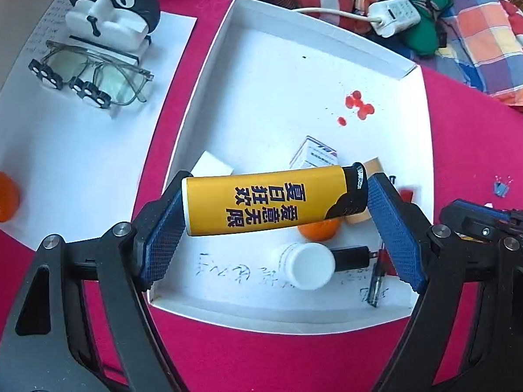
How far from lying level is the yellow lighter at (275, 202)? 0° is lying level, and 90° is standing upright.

4°

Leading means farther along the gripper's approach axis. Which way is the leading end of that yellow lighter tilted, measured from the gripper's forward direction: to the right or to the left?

Right

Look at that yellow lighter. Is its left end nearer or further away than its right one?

Nearer

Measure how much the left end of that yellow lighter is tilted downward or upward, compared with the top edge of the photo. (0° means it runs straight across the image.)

Down by 7°

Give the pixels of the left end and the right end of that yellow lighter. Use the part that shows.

(181, 210) and (368, 186)

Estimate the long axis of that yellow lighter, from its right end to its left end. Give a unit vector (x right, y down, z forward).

[-0.98, 0.12, -0.17]

